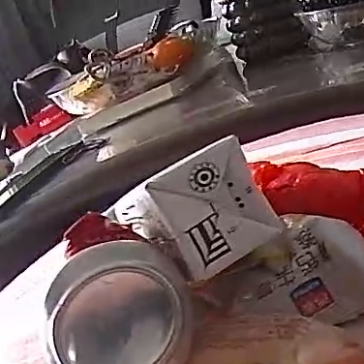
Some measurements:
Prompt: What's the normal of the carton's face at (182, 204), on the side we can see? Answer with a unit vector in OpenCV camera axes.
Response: x=0.28, y=-0.12, z=-0.95

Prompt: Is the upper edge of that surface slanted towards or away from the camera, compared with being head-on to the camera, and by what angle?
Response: away from the camera by 5°

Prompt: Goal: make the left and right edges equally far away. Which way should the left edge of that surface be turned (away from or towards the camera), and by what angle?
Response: turn it away from the camera by 17°

